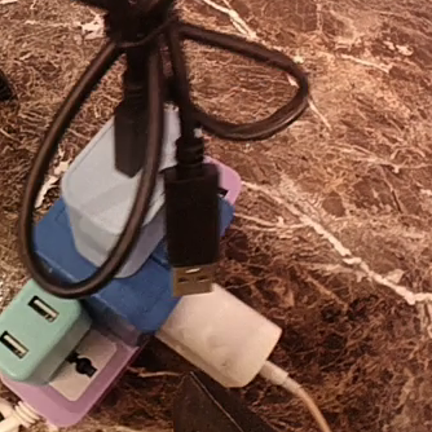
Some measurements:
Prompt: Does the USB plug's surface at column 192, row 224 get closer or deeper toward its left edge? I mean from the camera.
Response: closer

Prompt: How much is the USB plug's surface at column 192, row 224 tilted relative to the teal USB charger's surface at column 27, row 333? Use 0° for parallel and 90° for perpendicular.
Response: 55 degrees

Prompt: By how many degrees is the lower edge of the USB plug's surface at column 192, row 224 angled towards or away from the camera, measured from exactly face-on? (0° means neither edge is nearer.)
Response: away by 34 degrees

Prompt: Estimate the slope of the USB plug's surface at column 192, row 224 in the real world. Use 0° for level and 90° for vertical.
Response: 56 degrees

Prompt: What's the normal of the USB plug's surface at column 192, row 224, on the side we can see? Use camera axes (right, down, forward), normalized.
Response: x=0.23, y=0.54, z=-0.81

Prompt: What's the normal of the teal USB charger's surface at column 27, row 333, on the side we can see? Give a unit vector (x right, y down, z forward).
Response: x=0.14, y=-0.37, z=-0.92

